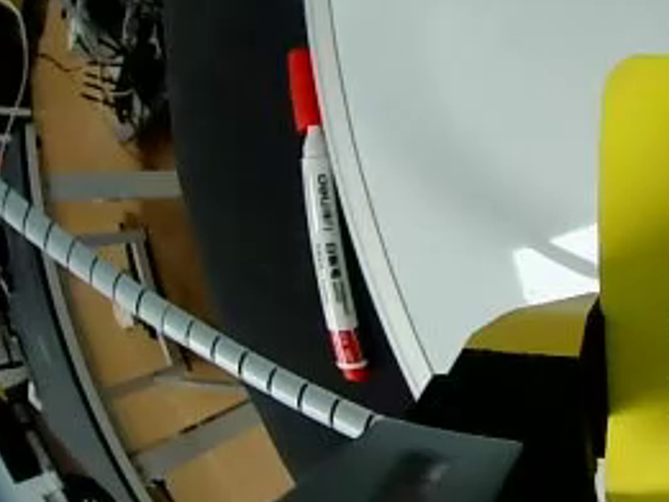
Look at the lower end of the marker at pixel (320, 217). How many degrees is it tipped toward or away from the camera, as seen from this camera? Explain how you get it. Ends: lower (359, 380); upper (307, 49)
Axis, upper to lower (right, down, forward): (0.15, 0.98, 0.13)
Result: 4° away
